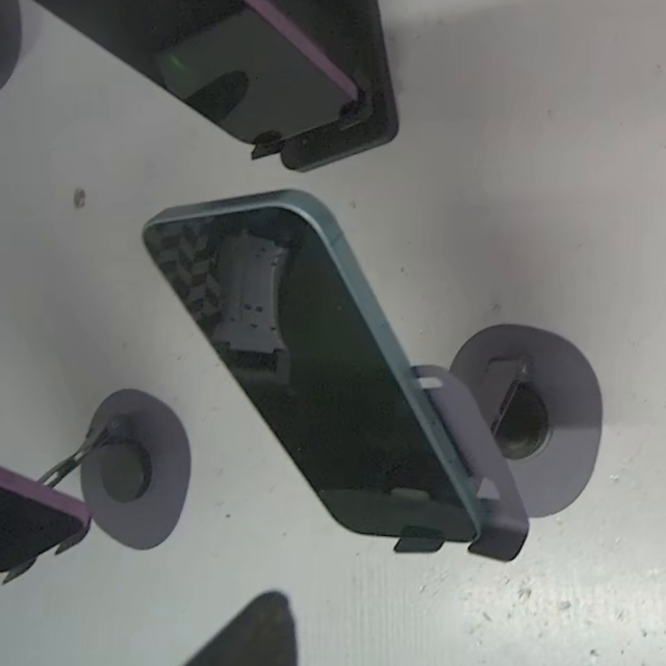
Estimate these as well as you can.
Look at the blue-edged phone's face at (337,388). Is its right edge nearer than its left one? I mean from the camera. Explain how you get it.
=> Normal (right, down, forward): [-0.48, 0.64, -0.60]
Result: yes
